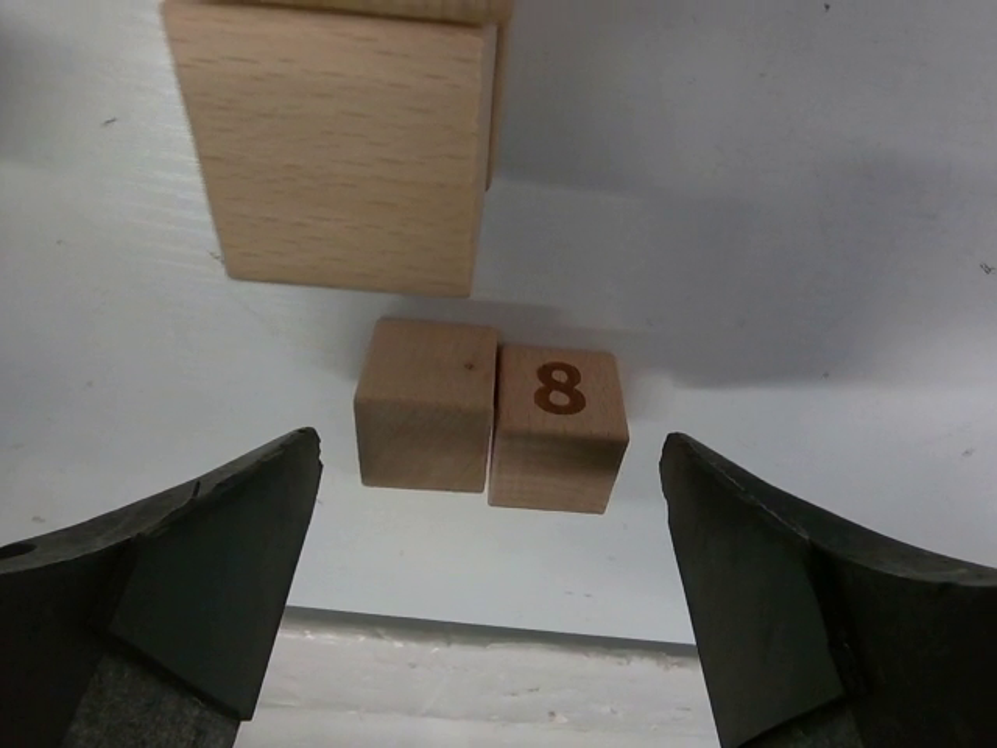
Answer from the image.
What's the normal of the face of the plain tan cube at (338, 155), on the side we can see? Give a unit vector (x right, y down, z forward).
(-0.03, 0.66, -0.75)

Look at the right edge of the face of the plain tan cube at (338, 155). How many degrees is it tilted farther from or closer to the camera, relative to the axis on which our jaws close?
0 deg

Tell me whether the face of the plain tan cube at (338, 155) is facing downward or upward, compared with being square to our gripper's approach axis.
Up

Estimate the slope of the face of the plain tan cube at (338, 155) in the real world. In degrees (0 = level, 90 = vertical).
0 deg

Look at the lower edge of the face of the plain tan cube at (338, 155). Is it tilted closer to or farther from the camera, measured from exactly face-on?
Farther

